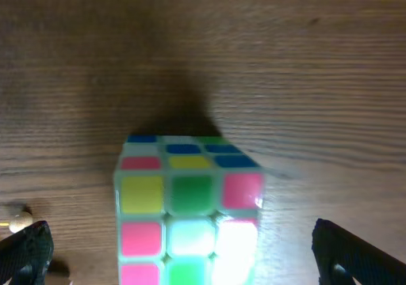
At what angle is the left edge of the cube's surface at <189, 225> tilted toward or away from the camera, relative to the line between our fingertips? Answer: 6° toward the camera
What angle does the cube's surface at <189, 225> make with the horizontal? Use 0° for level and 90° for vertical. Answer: 1°
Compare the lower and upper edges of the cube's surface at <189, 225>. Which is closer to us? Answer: the upper edge
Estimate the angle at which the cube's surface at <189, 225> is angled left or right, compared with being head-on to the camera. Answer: 10° right
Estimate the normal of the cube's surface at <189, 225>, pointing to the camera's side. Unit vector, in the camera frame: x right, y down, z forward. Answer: x=0.21, y=0.23, z=-0.95
